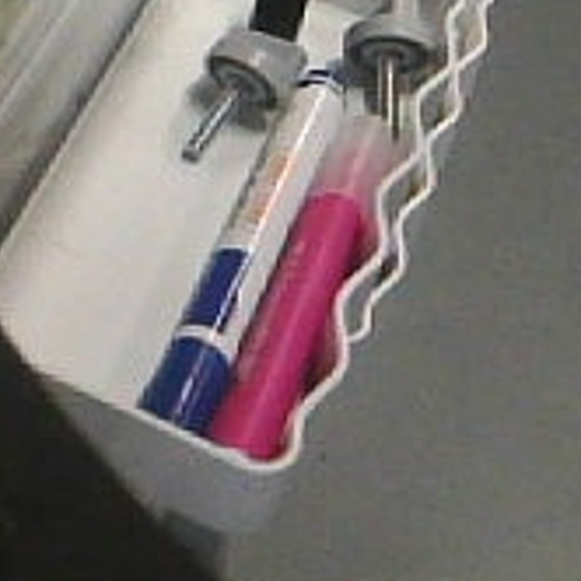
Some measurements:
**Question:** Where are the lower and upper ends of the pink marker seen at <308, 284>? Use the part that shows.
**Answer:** <238, 454> and <377, 117>

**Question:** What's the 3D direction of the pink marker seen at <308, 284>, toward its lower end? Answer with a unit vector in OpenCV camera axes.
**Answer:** [-0.29, 0.65, -0.70]

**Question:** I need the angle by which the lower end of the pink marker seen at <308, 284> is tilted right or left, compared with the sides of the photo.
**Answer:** left by 22°

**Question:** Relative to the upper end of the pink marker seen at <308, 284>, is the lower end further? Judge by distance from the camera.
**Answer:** no

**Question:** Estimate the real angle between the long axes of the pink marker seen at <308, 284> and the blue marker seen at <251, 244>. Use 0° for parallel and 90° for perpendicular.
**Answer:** 0°

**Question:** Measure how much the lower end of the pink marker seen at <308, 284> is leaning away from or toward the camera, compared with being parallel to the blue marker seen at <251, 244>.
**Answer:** 0°

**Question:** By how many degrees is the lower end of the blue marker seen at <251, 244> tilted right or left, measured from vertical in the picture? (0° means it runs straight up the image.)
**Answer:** left by 24°

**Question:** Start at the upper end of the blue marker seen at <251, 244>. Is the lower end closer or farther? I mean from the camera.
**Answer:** closer

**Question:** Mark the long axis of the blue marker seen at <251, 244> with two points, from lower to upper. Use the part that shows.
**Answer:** <170, 424> and <331, 66>

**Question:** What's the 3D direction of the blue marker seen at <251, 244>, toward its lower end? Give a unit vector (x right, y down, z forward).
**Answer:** [-0.28, 0.65, -0.70]

